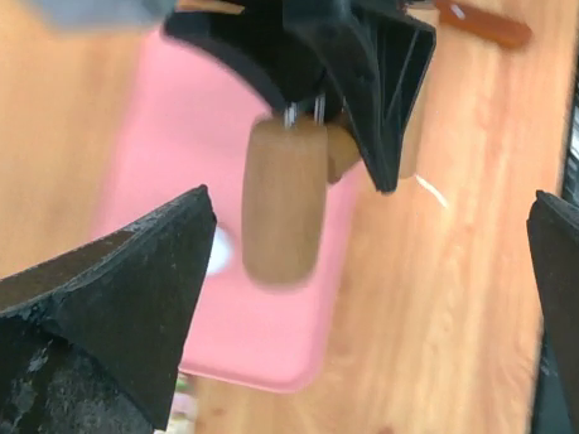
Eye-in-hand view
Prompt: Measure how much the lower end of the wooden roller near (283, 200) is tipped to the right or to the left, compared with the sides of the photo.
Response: To the left by 7°.

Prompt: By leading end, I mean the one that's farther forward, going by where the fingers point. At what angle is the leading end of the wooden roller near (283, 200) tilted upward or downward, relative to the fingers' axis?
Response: Upward by 53°.

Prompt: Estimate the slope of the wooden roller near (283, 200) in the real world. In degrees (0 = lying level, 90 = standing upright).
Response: 24°.

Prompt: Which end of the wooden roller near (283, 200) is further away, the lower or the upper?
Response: The lower end.

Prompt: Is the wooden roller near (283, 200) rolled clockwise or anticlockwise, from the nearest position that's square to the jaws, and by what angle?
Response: Clockwise by 10°.

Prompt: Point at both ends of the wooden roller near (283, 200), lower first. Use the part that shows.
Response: (272, 286) and (294, 117)

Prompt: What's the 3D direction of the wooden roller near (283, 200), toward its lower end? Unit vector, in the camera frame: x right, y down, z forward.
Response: (-0.11, 0.91, 0.39)

